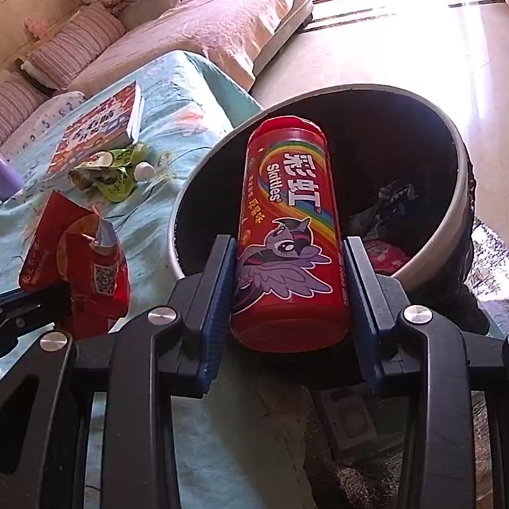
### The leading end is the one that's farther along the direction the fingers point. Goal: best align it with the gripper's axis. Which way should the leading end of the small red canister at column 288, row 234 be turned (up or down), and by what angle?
Turn it 25° down

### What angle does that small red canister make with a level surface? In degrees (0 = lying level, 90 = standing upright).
3°

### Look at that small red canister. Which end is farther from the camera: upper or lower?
The upper end

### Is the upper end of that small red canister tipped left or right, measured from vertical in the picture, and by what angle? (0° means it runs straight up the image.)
1° left

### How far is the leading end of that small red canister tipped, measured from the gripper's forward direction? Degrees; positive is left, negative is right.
0

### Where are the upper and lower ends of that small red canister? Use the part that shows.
column 287, row 116 and column 289, row 352

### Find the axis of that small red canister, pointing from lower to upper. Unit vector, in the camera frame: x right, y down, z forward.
[0.05, -0.83, 0.55]

